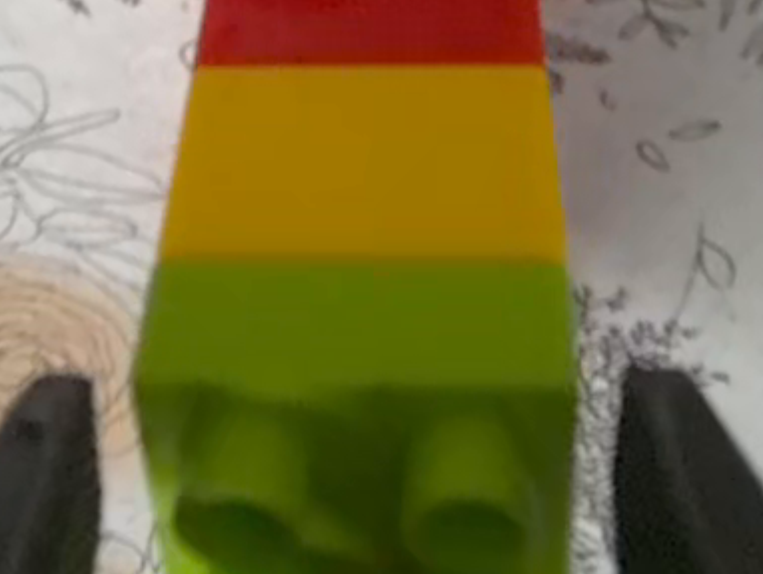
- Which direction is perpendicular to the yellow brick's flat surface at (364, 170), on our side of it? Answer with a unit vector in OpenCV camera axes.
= (-0.04, -0.64, -0.77)
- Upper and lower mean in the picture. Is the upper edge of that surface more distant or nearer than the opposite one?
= more distant
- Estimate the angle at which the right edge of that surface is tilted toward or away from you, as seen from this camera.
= toward by 4°
